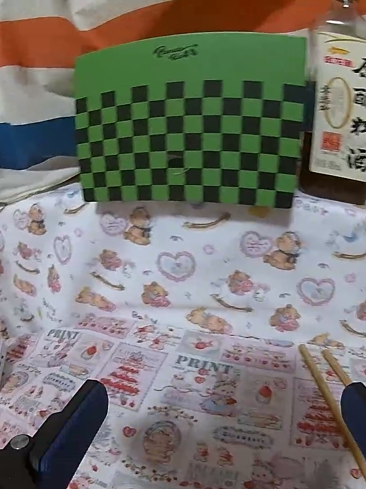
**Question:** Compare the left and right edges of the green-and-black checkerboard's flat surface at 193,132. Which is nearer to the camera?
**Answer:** right

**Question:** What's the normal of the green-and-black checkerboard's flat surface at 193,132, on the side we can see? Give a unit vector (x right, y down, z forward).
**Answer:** (-0.26, 0.42, -0.87)

